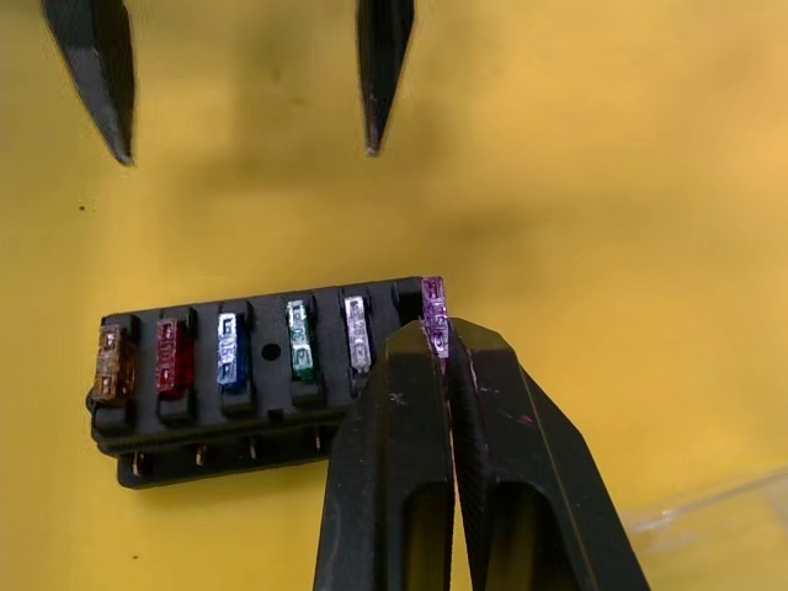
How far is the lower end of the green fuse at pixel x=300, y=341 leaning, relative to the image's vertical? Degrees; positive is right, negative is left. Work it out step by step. Ends: lower x=305, y=382; upper x=295, y=301
Result: 7
